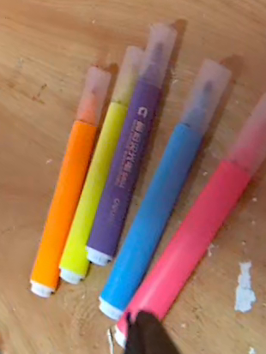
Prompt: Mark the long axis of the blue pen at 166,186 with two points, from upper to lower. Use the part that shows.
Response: 221,64 and 108,316

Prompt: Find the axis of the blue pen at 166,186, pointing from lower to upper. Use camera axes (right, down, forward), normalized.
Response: [0.45, -0.89, -0.01]

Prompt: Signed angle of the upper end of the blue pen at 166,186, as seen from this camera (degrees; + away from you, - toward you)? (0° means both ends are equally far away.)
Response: 0

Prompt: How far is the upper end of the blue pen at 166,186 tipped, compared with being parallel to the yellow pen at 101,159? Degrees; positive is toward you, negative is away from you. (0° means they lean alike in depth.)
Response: 7

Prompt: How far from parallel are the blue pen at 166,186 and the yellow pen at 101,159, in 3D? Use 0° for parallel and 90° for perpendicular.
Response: 12°

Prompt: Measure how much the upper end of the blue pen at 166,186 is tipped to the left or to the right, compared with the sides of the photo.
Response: 24° right

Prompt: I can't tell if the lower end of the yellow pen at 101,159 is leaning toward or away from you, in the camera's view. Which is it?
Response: toward

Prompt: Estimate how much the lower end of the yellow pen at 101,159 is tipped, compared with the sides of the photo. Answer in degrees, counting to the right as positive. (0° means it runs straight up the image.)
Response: -17

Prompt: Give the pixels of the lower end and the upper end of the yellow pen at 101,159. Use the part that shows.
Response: 64,281 and 136,46

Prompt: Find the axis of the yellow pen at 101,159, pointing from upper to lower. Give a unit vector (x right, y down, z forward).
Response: [-0.31, 0.94, -0.13]

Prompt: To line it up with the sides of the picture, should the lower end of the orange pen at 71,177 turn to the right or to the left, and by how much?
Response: turn it 16° right

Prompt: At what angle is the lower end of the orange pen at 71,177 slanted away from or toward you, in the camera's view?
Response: 8° toward

